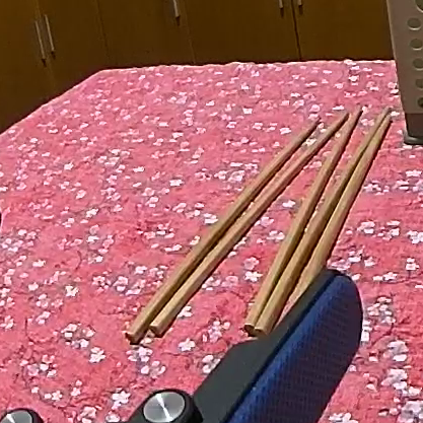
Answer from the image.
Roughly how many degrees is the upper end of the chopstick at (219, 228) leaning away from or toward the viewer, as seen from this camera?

away from the viewer by 45°

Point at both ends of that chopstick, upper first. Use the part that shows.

(318, 119) and (128, 340)

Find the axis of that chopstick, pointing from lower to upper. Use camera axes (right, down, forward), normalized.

x=0.52, y=-0.52, z=0.67

